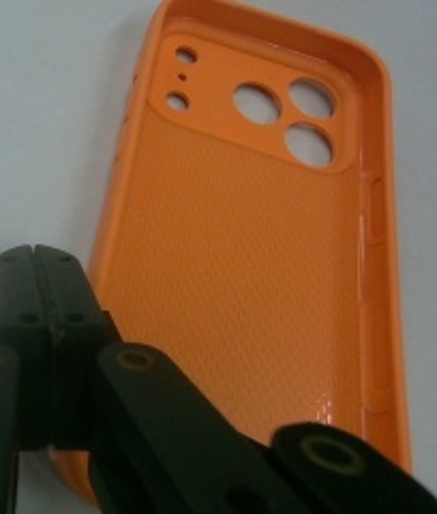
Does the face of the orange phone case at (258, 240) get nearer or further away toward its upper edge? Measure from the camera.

further away

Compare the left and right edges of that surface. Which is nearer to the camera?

the left edge

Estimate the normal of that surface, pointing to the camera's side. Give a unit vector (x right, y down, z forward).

(0.50, -0.37, -0.78)

